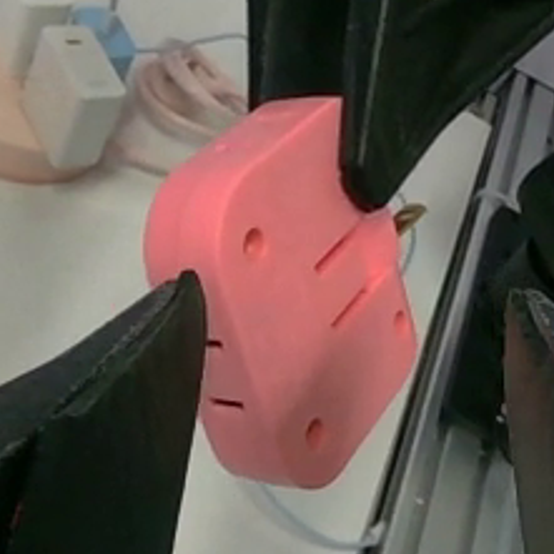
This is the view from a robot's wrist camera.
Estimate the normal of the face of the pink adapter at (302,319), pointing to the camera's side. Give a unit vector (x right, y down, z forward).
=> [0.79, 0.06, -0.61]
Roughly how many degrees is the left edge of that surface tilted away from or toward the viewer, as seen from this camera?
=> 54 deg toward
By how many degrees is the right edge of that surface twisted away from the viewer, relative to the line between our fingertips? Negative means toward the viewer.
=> 59
